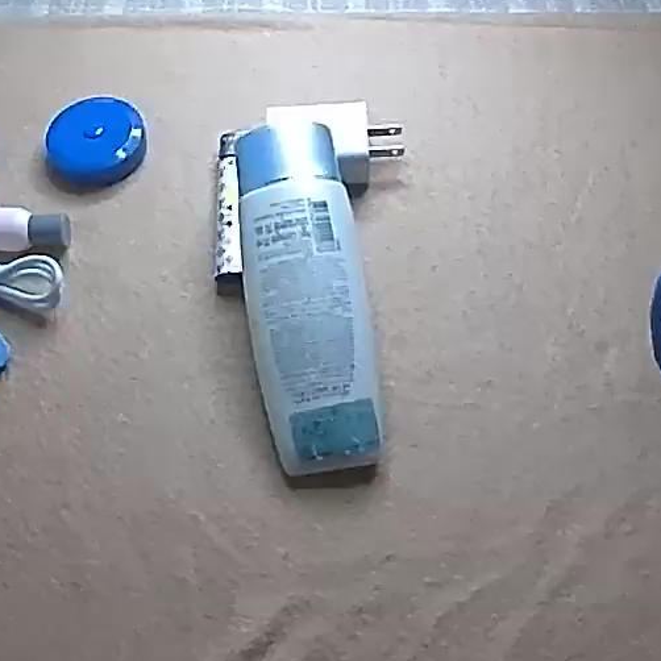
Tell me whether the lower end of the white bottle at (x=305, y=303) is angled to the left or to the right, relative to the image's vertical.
right

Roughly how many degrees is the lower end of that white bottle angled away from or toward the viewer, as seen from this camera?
toward by 16 degrees

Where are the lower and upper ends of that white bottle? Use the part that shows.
(x=335, y=481) and (x=276, y=123)

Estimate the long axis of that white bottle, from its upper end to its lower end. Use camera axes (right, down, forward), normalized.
x=0.16, y=0.96, z=-0.23

